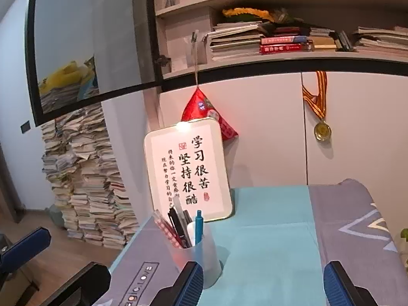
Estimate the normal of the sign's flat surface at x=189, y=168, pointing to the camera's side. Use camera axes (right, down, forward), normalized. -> x=-0.13, y=-0.14, z=-0.98
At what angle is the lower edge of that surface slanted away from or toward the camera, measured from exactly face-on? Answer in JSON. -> {"direction": "toward", "degrees": 4}
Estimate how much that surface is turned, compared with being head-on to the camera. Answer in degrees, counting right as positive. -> -11
